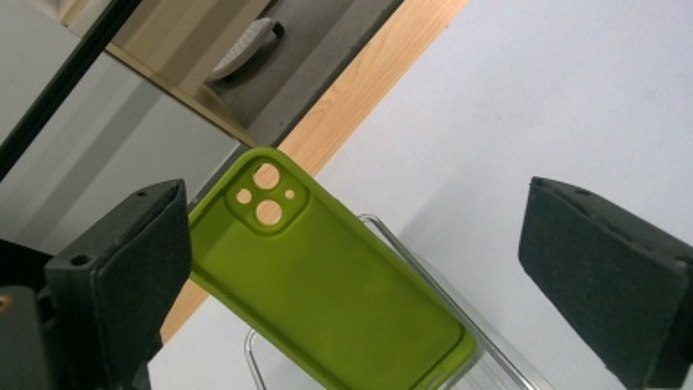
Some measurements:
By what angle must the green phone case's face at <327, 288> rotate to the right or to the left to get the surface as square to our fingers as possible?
0°.
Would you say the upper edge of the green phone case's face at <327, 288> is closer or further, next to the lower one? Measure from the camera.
Closer.
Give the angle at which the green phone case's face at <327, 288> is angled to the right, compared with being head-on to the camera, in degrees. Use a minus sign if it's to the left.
2
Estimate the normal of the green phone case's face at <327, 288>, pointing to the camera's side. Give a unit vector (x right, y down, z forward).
[0.08, 0.22, -0.97]
